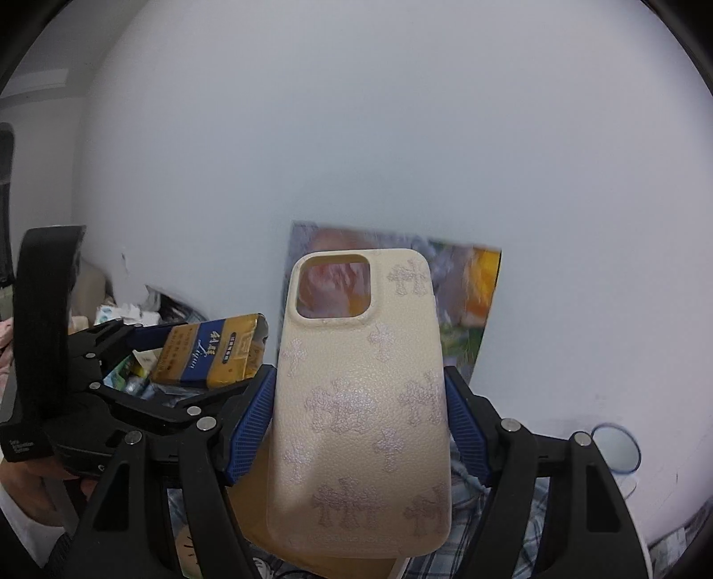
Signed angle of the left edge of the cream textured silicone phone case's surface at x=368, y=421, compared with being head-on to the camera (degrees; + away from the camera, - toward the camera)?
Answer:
6
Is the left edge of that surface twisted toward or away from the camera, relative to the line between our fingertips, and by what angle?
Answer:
away from the camera by 9°
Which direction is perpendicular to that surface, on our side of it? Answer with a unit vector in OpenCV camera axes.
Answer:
x=-0.14, y=-0.56, z=-0.82
